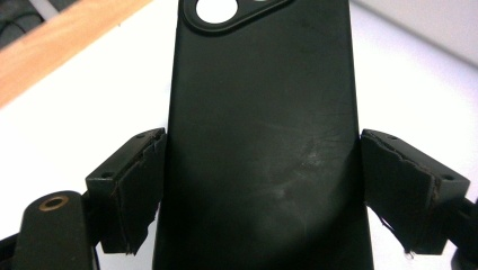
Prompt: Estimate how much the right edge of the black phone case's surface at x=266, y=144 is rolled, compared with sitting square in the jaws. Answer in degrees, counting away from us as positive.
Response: -5

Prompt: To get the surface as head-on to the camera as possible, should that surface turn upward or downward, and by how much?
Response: turn it downward by 10°

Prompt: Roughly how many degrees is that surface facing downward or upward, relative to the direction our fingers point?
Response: upward by 30°

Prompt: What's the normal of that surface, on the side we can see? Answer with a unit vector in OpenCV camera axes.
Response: x=-0.09, y=-0.20, z=-0.97

